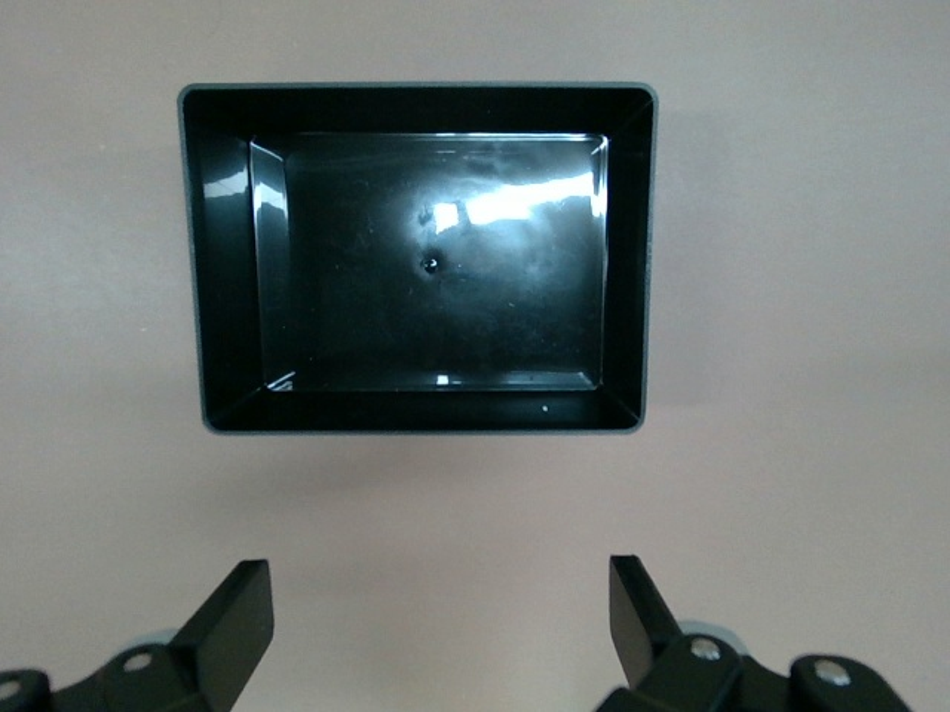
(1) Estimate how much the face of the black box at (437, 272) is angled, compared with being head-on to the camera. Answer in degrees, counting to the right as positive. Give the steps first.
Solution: Normal (right, down, forward): x=-0.02, y=0.18, z=-0.98
Result: -5
